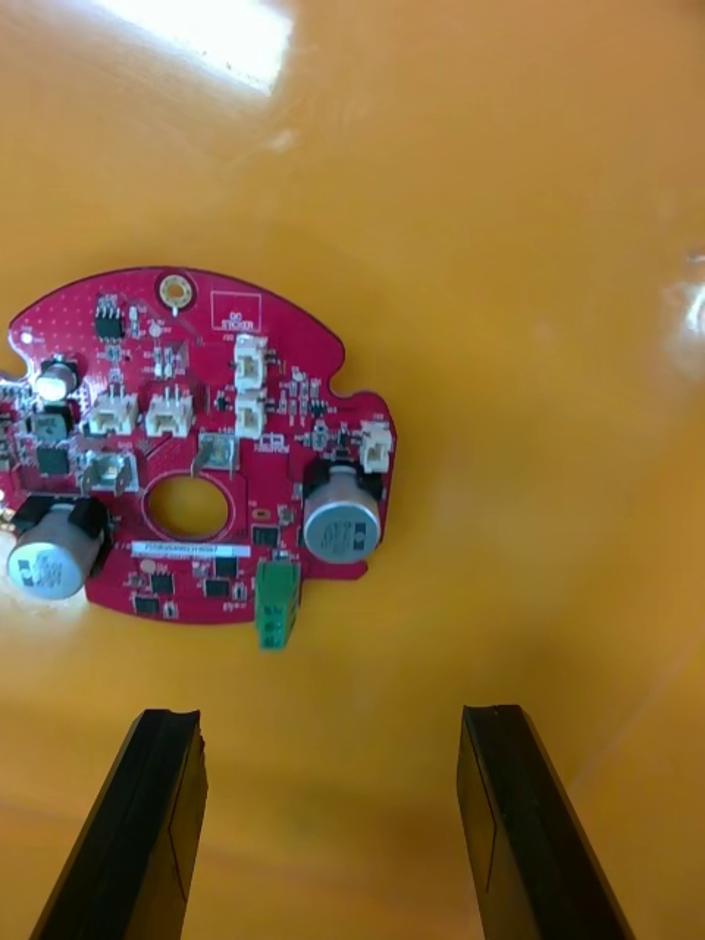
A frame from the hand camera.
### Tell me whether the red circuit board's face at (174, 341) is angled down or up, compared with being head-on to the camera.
Down

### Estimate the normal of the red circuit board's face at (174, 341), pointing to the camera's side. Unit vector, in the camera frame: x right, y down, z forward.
(0.07, 0.52, -0.85)

